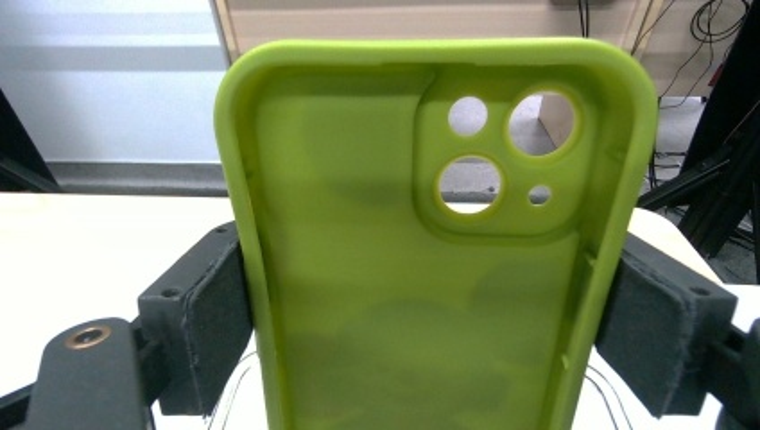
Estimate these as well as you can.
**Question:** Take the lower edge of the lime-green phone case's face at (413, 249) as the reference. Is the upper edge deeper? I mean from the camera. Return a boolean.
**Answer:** False

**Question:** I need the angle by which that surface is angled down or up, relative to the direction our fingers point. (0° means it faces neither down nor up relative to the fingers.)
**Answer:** Down by 4 deg

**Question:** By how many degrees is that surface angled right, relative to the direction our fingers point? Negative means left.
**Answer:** -2

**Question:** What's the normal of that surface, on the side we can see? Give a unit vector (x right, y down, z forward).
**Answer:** x=-0.04, y=0.36, z=-0.93

